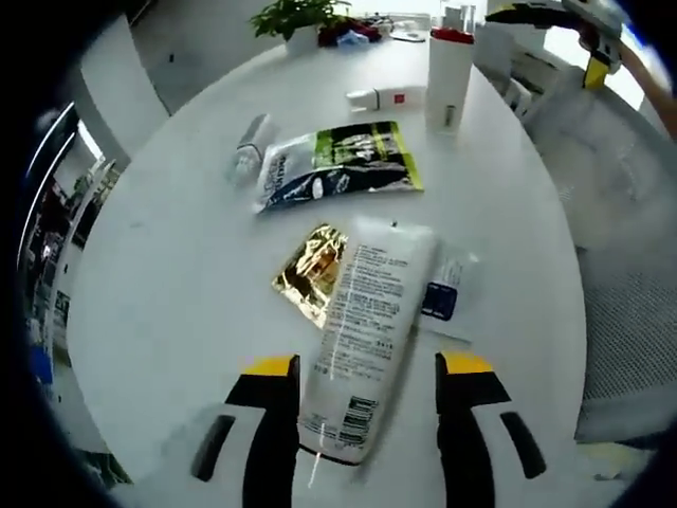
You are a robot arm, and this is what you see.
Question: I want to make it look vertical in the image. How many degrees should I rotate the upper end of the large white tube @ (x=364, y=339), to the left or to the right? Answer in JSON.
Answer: {"turn": "left", "degrees": 17}

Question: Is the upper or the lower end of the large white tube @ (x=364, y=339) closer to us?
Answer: lower

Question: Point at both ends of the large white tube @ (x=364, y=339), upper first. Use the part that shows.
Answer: (x=398, y=219) and (x=325, y=455)

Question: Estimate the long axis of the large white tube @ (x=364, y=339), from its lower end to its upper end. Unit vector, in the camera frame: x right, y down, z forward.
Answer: [0.33, -0.83, 0.44]

